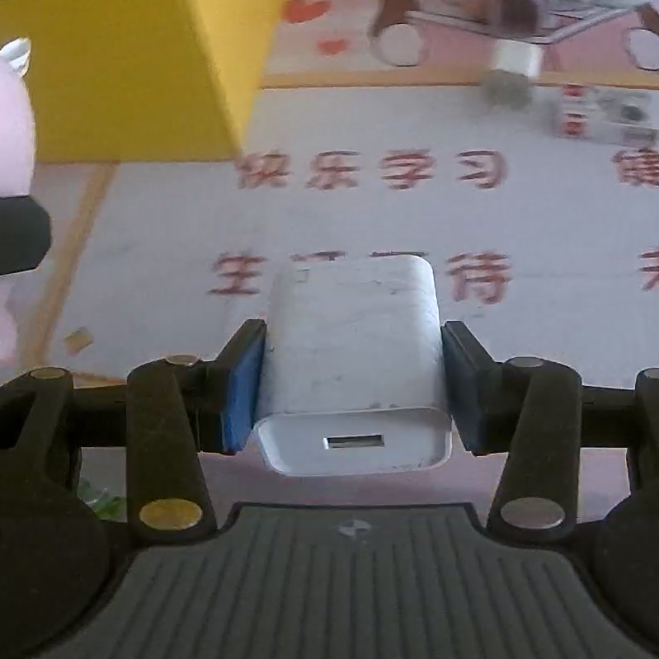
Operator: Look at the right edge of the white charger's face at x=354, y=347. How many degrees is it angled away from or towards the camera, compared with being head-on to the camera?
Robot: Towards the camera by 6°.
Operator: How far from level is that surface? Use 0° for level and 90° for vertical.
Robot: 13°.
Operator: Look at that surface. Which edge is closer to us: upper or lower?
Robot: The lower edge.
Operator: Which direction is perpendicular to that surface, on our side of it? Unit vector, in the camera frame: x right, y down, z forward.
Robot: x=-0.11, y=-0.64, z=-0.76
